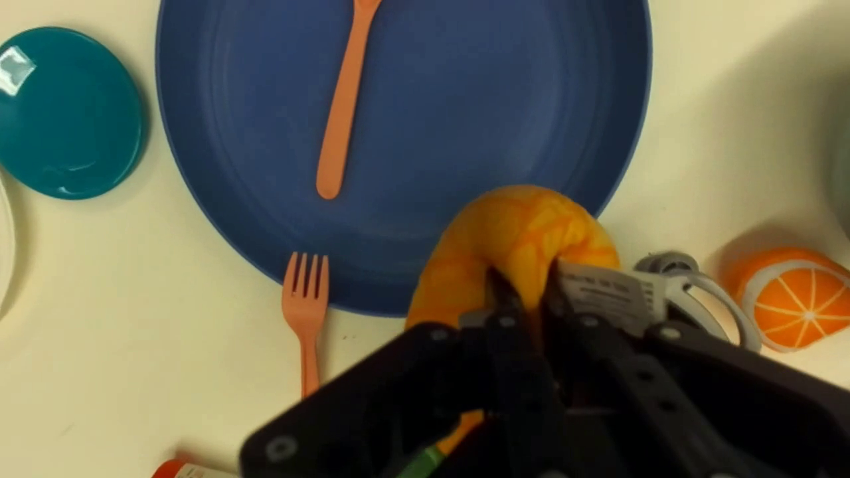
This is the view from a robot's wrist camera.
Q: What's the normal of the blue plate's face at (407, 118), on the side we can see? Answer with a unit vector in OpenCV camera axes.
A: (-0.08, 0.13, -0.99)
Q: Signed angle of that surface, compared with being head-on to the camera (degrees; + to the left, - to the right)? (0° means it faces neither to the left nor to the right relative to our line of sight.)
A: 7
